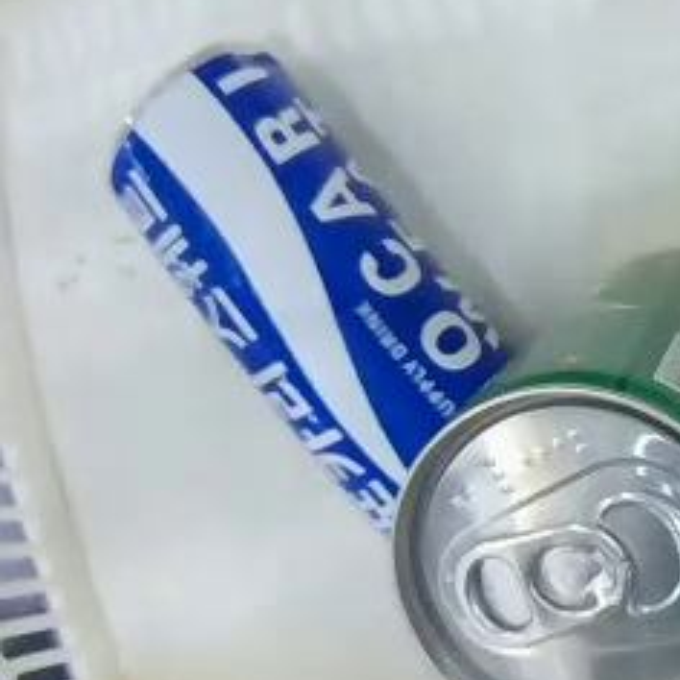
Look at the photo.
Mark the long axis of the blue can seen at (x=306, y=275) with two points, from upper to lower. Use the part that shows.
(x=172, y=74) and (x=454, y=471)
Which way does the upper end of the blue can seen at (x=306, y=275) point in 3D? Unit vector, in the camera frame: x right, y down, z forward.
(-0.61, -0.78, 0.15)
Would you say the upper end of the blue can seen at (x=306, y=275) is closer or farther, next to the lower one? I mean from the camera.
farther
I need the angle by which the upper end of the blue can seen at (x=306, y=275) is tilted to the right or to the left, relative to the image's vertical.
to the left by 35°
